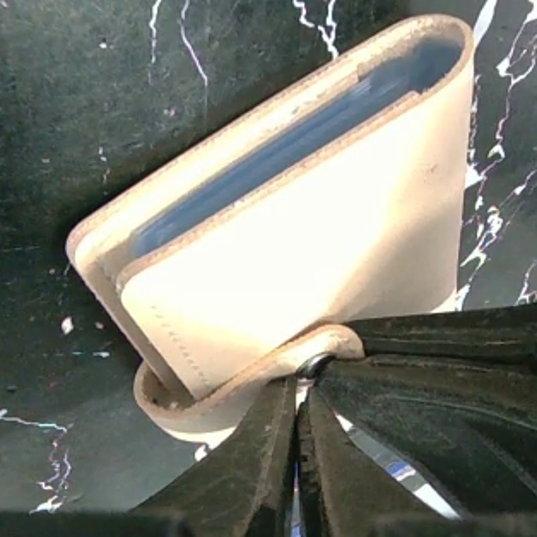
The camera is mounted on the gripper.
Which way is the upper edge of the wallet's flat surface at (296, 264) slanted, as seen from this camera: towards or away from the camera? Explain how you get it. Normal (right, down, forward): (0.53, 0.65, -0.55)
Result: Towards.
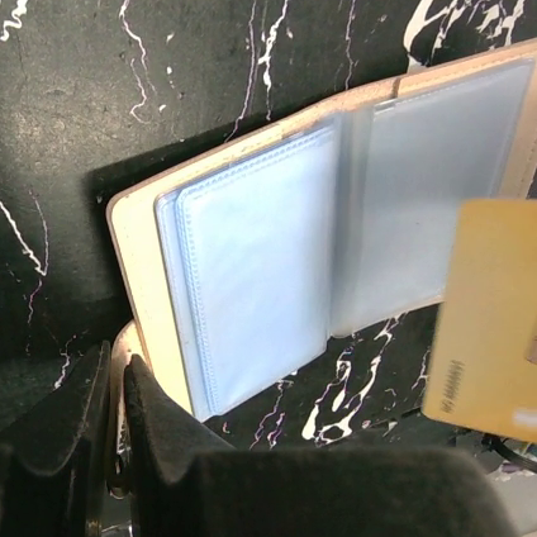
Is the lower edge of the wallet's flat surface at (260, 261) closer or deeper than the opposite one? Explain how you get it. Normal (right, down, forward): (0.64, 0.40, -0.66)
Result: Deeper.
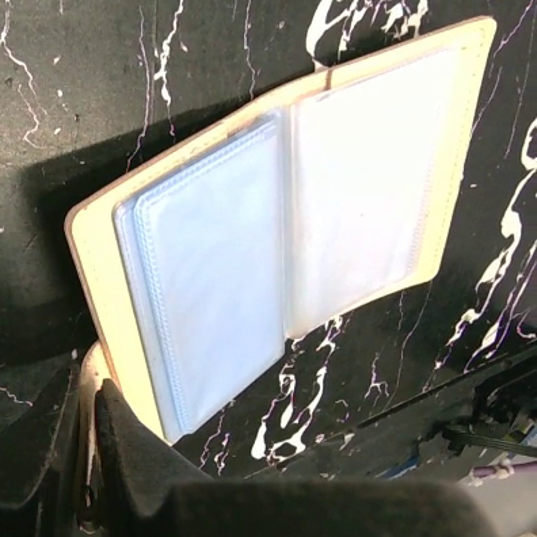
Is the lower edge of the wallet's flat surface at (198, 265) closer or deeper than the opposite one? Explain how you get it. Normal (right, down, forward): (0.79, 0.30, -0.53)
Result: Deeper.
